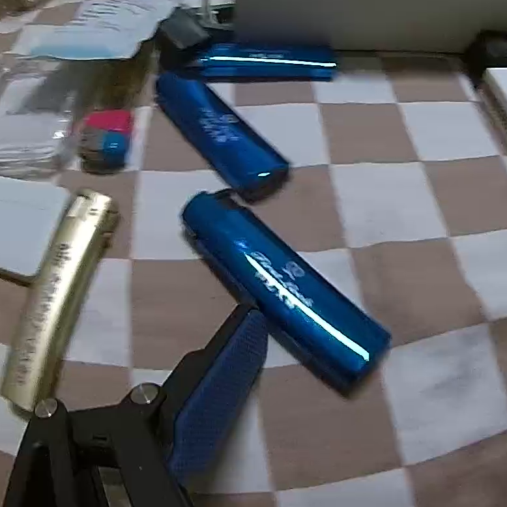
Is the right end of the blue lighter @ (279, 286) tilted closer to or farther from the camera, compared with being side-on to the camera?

Closer to the camera.

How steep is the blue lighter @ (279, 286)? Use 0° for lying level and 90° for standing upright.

2°.

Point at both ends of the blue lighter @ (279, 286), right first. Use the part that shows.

(371, 368) and (194, 196)

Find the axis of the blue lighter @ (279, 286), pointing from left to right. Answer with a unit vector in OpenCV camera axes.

x=0.65, y=0.64, z=-0.42

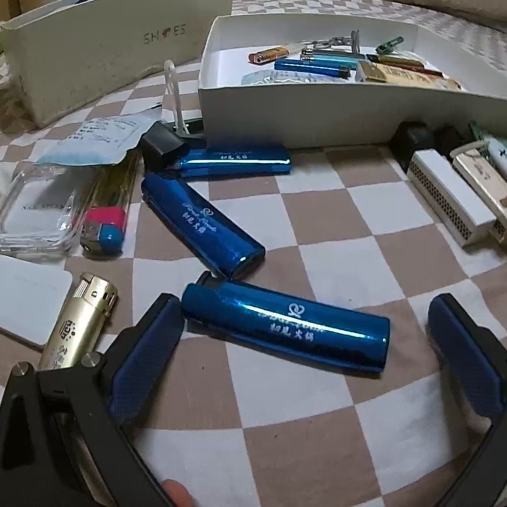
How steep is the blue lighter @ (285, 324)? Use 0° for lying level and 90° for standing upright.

2°.

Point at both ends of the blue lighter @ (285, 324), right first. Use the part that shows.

(388, 349) and (184, 289)

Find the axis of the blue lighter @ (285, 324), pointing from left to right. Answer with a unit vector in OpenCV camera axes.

x=0.92, y=0.27, z=-0.27

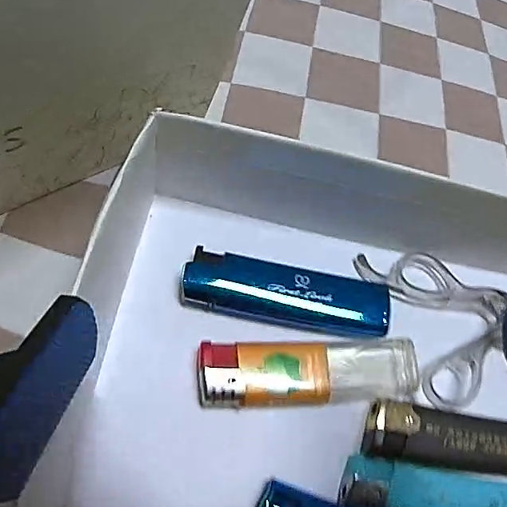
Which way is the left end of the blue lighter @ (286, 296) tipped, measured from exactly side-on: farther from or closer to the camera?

Closer to the camera.

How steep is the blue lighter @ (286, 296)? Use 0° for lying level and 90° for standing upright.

0°.

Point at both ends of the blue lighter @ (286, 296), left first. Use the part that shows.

(182, 272) and (390, 315)

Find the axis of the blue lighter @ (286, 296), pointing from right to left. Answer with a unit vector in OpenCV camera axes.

x=-0.97, y=-0.22, z=-0.09

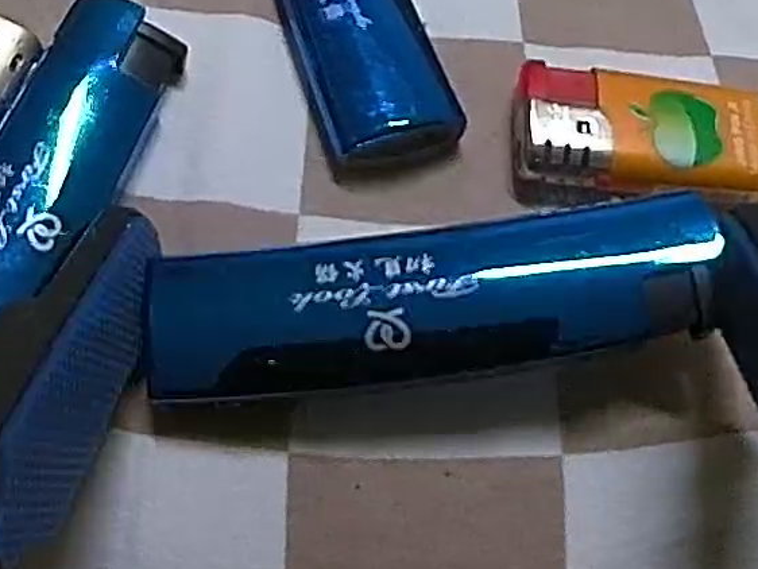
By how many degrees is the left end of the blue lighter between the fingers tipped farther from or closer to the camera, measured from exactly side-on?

4° closer to the camera.

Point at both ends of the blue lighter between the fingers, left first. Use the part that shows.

(142, 343) and (724, 239)

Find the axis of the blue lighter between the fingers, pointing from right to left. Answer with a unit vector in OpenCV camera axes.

x=-0.99, y=0.17, z=0.01

